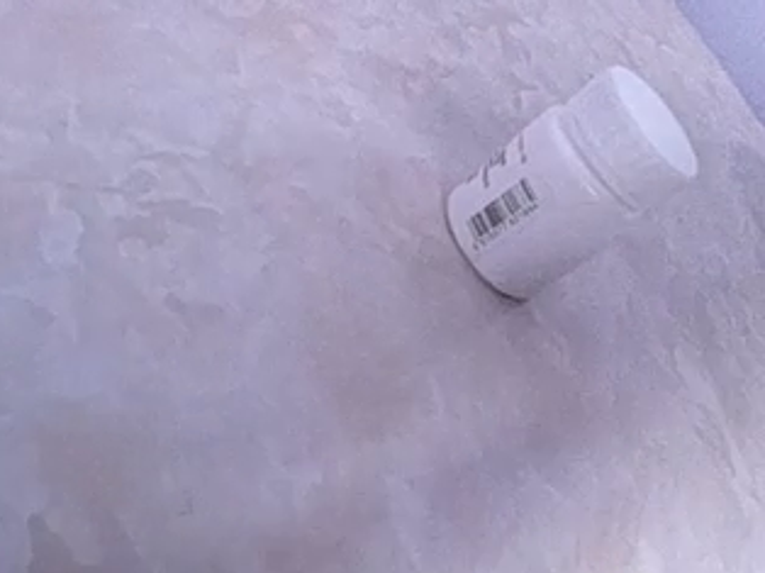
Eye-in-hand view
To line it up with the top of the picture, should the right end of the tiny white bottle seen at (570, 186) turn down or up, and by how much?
turn it down by 40°
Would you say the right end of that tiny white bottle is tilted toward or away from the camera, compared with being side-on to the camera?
toward the camera
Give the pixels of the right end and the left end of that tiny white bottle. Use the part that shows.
(666, 105) and (473, 266)
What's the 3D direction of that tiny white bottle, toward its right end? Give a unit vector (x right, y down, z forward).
(0.63, -0.55, -0.55)
